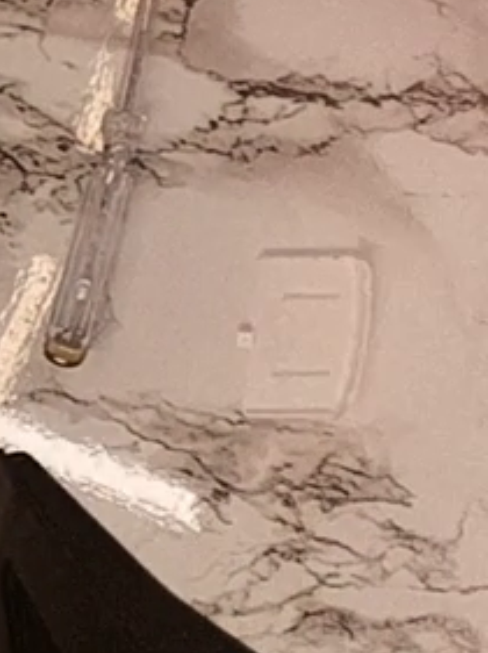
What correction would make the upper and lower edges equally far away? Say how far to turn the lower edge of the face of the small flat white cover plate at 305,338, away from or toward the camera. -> turn it 19 degrees toward the camera
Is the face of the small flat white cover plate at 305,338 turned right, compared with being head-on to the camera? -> yes
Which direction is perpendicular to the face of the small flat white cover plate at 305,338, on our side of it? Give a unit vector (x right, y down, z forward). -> x=0.13, y=0.31, z=-0.94
